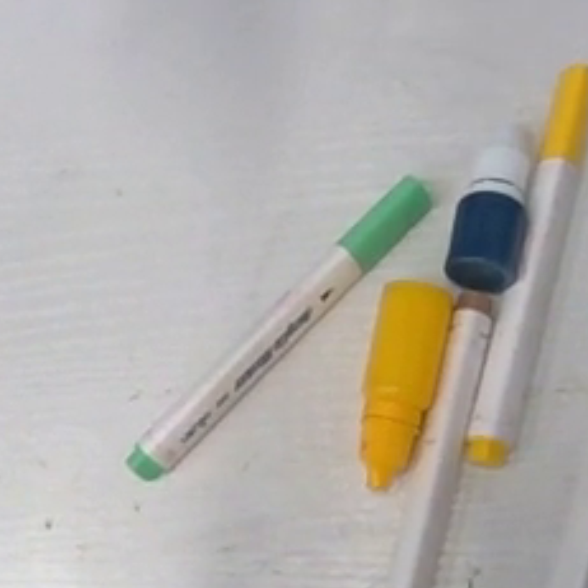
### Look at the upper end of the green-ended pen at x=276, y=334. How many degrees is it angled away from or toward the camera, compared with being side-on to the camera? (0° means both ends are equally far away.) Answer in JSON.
{"direction": "away", "degrees": 7}

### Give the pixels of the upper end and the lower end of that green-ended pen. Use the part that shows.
x=423, y=186 and x=136, y=475

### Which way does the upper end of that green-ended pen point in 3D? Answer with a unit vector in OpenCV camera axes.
x=0.70, y=-0.70, z=0.15

